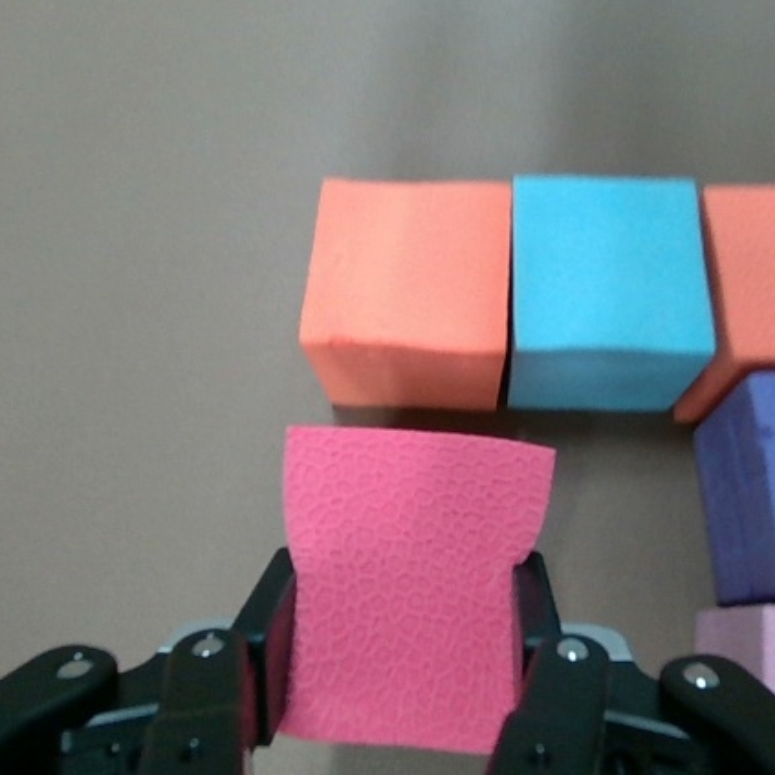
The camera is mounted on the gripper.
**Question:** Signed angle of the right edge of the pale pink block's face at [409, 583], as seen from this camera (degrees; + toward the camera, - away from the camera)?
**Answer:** 2

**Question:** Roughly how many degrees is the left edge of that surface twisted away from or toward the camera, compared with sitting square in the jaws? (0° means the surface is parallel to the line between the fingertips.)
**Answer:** Toward by 2 degrees

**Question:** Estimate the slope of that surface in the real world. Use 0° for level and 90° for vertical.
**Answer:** 4 degrees

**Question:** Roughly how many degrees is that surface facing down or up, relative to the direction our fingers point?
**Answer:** Up by 26 degrees

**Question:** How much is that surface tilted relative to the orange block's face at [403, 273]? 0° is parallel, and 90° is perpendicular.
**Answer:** 3 degrees

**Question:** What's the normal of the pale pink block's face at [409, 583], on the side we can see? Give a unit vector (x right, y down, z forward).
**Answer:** [-0.06, -0.30, -0.95]

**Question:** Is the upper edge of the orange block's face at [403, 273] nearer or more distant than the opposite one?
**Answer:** More distant

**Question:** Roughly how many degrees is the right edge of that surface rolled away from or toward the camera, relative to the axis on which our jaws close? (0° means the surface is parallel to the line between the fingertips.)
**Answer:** 0 degrees

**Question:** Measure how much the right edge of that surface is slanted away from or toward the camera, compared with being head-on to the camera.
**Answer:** Toward by 5 degrees

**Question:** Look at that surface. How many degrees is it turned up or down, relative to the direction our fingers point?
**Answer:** Up by 28 degrees

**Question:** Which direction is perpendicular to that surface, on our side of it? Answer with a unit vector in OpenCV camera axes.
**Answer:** [-0.09, -0.34, -0.94]

